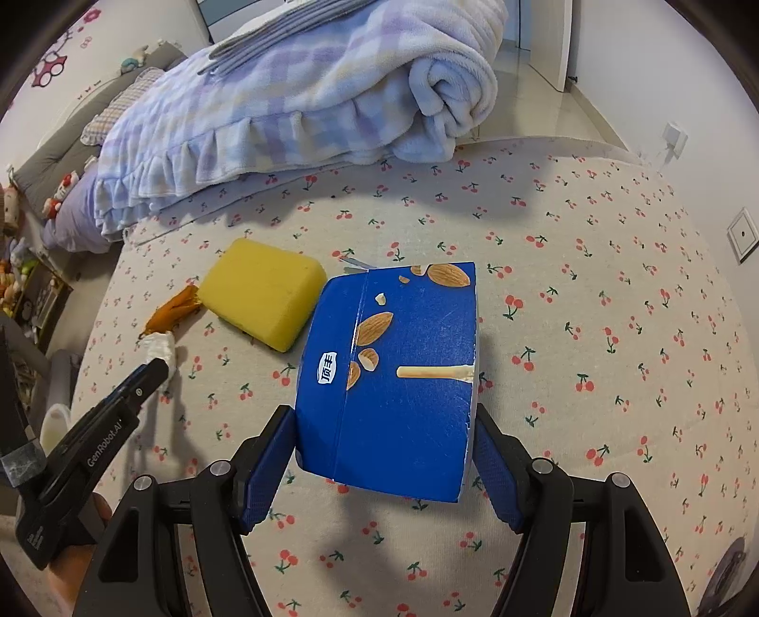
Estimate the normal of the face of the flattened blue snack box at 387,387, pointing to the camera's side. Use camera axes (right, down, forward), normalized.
x=-0.35, y=-0.46, z=-0.82

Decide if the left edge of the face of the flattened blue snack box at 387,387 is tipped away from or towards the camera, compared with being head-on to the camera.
away

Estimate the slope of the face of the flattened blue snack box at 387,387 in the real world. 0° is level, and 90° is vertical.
11 degrees

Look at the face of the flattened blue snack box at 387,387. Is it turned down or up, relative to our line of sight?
up

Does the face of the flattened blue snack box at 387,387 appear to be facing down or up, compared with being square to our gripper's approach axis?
up

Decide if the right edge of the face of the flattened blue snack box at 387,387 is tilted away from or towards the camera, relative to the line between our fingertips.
towards

